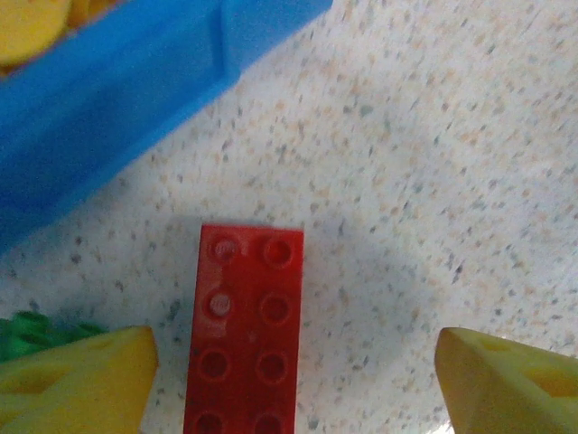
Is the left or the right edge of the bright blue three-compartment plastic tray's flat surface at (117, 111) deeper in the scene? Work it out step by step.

Normal (right, down, forward): x=0.65, y=0.76, z=-0.10
Result: Right.

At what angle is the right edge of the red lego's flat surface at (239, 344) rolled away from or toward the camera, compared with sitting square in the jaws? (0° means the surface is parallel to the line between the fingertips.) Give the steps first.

Normal (right, down, forward): x=0.04, y=-0.13, z=-0.99
Line between the fingertips: x=1.00, y=0.00, z=-0.02
Result: Away by 4 degrees.

